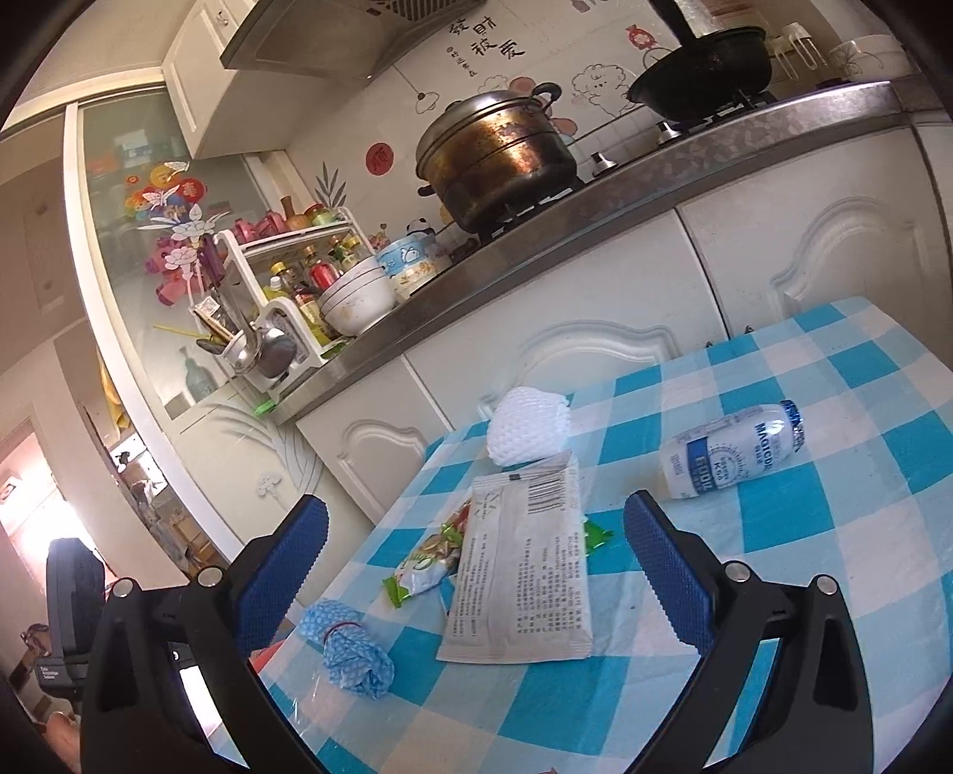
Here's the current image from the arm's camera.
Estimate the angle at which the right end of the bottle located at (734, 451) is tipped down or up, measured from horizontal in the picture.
21 degrees up
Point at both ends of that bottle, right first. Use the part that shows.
(802, 422) and (663, 476)
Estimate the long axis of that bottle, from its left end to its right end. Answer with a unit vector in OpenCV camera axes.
[0.82, -0.35, -0.45]
